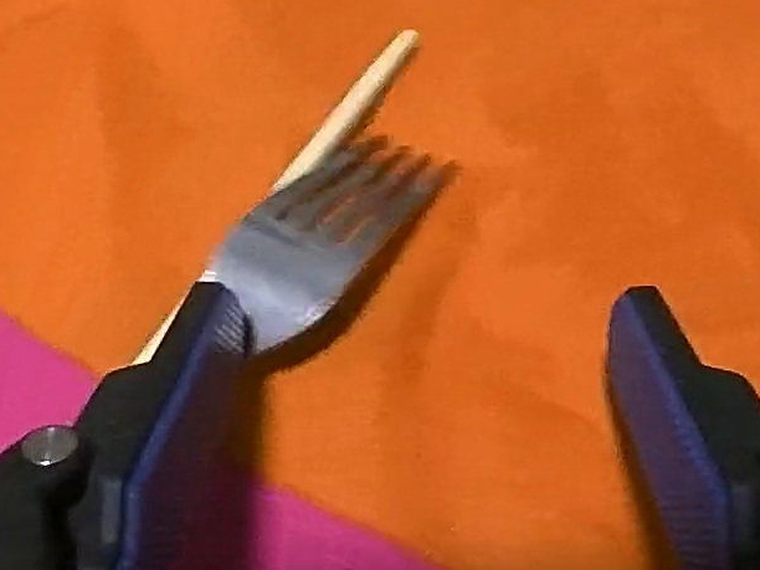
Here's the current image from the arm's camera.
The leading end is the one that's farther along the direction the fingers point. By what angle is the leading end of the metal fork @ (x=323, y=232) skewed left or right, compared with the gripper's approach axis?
Right by 31°.
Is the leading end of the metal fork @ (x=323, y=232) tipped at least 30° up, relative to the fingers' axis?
No.
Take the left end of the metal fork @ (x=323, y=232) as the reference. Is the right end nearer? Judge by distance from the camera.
No.
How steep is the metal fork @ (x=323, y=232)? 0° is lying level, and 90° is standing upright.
14°.
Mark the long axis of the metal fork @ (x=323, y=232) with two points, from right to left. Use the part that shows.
(x=422, y=143) and (x=223, y=321)
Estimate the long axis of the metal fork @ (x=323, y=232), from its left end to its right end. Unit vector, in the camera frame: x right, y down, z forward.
[0.54, -0.58, 0.62]
